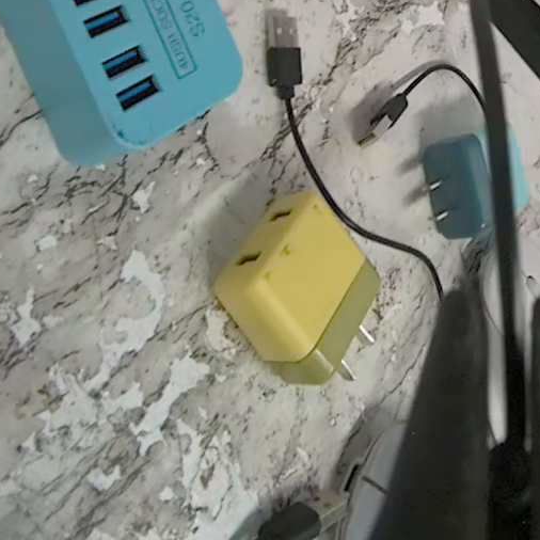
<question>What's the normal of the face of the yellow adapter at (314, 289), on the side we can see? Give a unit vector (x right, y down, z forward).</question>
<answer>[0.59, -0.05, -0.81]</answer>
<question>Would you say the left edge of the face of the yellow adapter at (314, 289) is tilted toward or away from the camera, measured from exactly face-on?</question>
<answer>toward</answer>
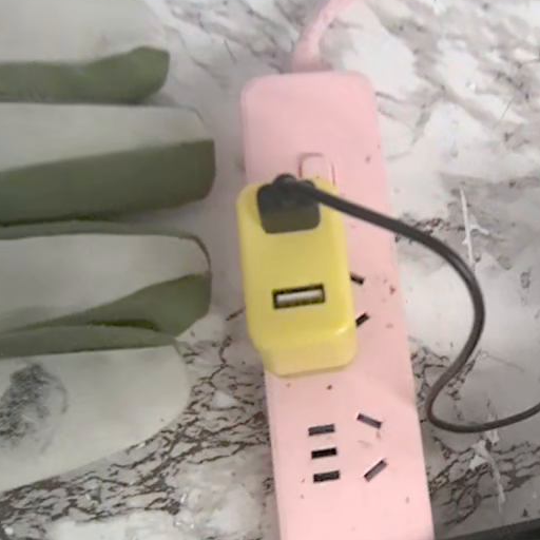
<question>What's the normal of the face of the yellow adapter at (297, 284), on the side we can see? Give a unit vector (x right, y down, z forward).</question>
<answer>[-0.02, -0.24, -0.97]</answer>
